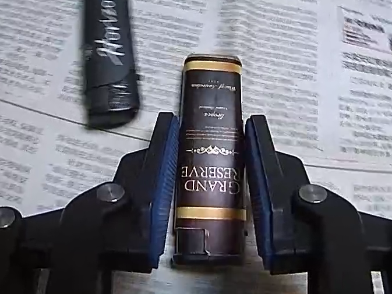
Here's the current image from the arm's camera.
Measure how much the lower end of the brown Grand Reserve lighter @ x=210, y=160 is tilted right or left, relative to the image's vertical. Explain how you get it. Ends: lower x=208, y=265; upper x=212, y=55
Result: 1° left
